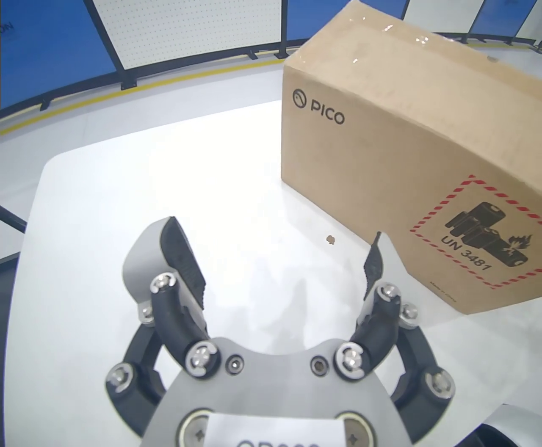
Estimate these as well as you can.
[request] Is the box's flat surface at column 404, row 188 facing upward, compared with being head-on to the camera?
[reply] no
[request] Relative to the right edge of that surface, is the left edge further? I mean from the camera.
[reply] yes
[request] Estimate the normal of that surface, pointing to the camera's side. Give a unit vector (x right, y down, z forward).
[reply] [-0.71, 0.61, -0.36]
